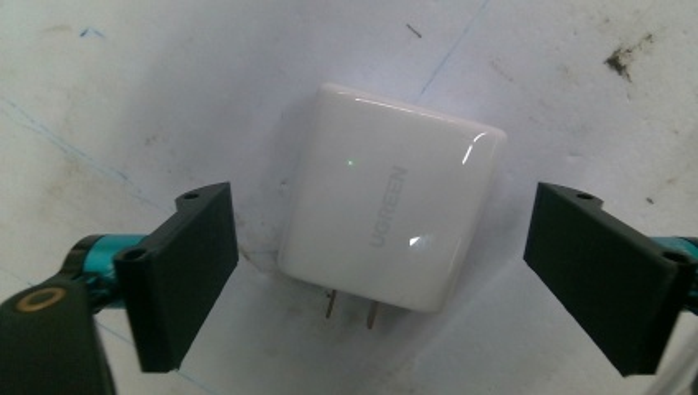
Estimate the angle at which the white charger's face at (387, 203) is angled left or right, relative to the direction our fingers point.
left by 3°

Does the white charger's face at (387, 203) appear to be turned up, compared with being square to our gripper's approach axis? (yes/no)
yes

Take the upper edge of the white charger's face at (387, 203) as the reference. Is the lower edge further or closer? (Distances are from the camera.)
further

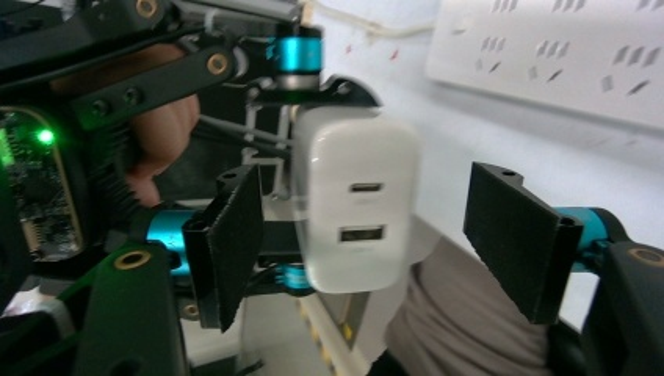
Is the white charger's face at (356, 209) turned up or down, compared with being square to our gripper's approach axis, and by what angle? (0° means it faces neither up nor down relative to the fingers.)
down by 6°

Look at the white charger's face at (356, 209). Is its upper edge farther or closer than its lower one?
closer

